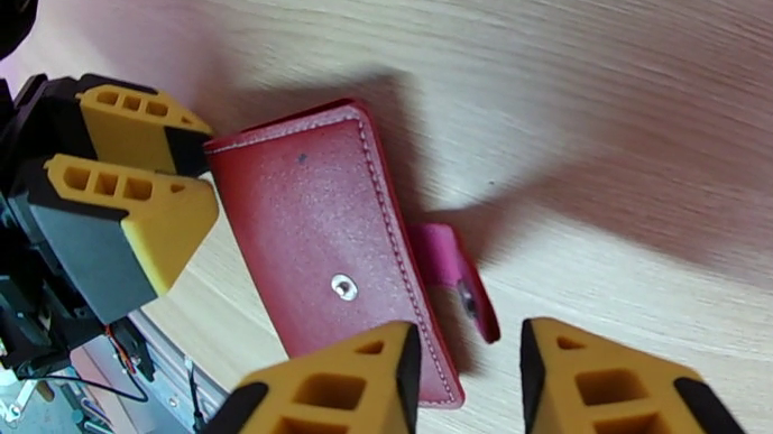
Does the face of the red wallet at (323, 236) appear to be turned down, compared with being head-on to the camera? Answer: yes
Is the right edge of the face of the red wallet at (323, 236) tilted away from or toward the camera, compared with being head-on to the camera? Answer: toward
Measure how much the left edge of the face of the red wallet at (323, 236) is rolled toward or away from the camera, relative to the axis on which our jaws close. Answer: away by 19°
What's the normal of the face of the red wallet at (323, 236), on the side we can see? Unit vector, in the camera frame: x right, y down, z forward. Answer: (-0.47, 0.39, -0.79)
